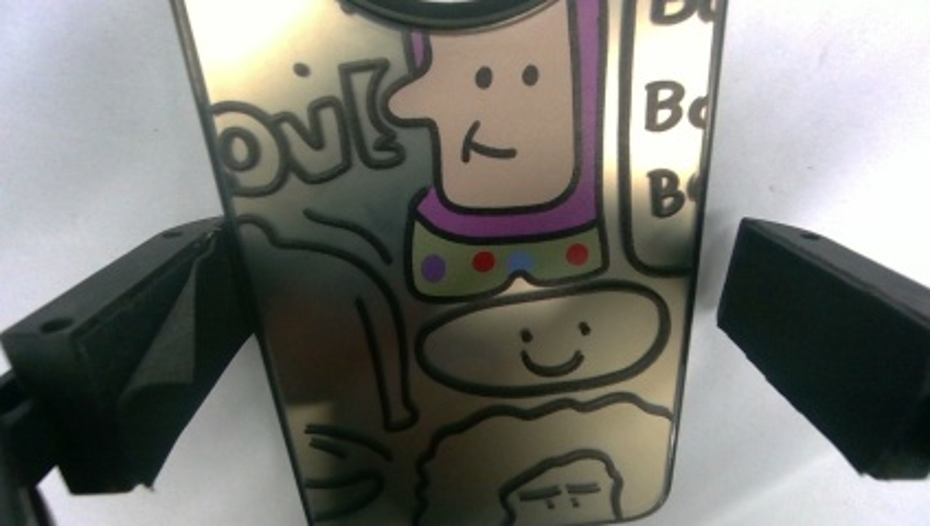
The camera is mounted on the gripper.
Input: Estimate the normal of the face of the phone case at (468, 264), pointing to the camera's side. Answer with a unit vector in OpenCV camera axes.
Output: x=0.05, y=0.35, z=-0.94
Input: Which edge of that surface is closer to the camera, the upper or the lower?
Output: upper
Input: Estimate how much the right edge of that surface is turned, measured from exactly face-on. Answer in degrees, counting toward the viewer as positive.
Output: -4
